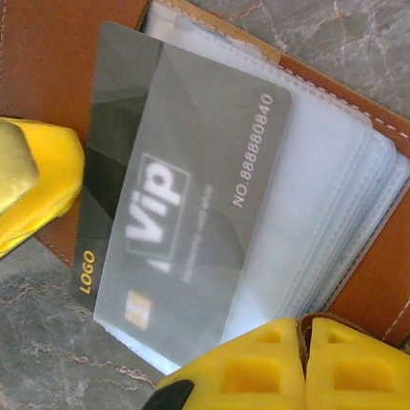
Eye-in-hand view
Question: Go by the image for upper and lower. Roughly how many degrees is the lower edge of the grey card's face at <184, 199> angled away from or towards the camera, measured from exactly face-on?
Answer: 16° away from the camera

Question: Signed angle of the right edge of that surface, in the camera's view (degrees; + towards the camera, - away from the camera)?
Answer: 39

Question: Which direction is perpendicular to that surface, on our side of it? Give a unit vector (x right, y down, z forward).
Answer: (-0.58, 0.23, -0.78)

